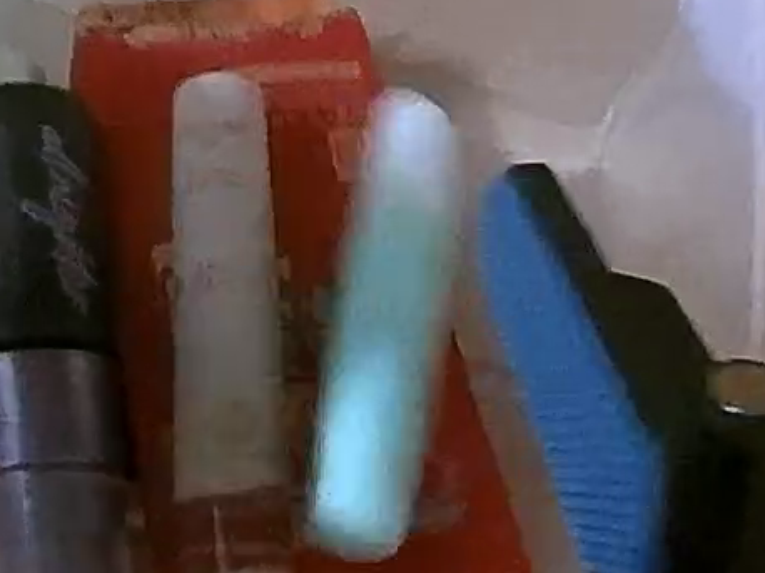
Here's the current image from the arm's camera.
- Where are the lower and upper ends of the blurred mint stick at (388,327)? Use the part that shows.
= (348,560) and (420,90)
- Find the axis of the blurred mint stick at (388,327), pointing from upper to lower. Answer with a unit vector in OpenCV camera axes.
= (-0.12, 0.82, -0.56)
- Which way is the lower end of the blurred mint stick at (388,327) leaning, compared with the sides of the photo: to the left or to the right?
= to the left
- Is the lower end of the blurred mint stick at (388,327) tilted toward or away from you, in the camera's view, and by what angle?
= toward me by 34 degrees
